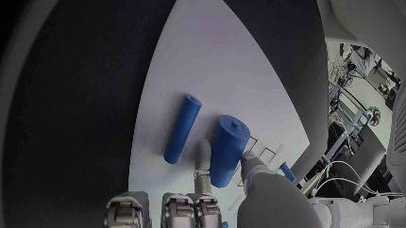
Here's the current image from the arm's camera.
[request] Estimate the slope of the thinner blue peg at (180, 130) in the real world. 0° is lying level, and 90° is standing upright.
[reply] 2°
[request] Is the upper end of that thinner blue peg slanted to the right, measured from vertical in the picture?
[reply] yes
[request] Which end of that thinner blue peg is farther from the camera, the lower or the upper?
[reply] the lower end
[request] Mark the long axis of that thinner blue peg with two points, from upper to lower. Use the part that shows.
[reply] (194, 97) and (168, 163)
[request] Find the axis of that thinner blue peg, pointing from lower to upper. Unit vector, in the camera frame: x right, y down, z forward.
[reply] [0.49, -0.84, -0.25]
